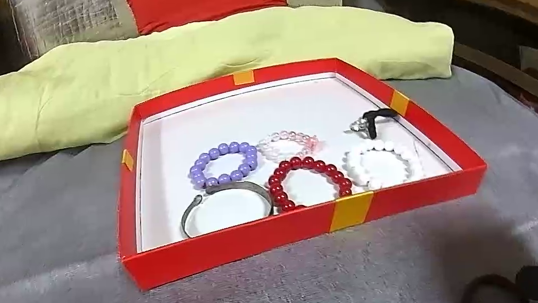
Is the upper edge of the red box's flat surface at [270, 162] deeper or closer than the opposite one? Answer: Deeper.
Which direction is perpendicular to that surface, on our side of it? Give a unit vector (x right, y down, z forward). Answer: [-0.11, -0.85, -0.52]
